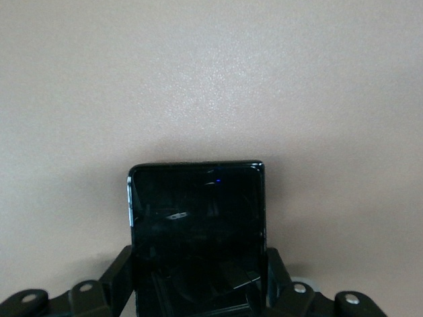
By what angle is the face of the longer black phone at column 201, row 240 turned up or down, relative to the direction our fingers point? 0 degrees
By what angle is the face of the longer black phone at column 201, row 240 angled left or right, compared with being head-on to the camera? 4 degrees left
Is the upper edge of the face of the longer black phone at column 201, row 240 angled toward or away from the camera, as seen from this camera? toward
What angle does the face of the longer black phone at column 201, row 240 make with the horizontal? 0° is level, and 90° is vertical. 1 degree
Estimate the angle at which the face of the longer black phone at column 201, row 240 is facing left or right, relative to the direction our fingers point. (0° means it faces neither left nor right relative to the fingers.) 0 degrees
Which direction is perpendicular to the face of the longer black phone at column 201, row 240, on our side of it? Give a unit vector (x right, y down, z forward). [-0.02, 0.08, -1.00]
